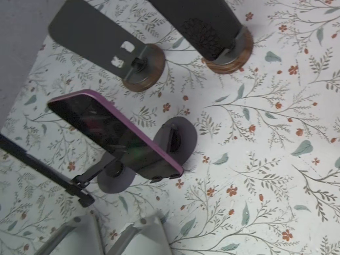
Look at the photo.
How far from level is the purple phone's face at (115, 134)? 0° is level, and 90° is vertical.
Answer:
63 degrees
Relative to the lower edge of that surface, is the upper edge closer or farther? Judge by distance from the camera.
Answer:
closer
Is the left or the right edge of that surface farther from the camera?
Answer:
left
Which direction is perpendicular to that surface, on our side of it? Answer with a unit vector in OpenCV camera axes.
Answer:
[-0.40, 0.70, -0.60]
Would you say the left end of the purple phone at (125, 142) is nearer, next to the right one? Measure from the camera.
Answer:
yes
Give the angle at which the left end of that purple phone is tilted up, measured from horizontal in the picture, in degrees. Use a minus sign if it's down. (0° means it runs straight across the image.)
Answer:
39
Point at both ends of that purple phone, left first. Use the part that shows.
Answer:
(63, 91) and (174, 182)
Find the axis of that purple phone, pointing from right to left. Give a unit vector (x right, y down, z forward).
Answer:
[-0.59, -0.69, -0.41]
